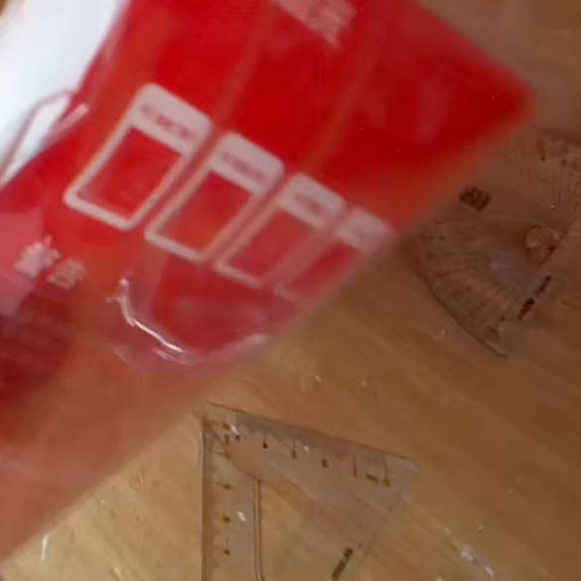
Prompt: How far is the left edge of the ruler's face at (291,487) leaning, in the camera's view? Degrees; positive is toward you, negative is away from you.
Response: 8

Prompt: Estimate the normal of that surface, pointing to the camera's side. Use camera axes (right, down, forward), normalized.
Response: x=0.16, y=-0.21, z=-0.96

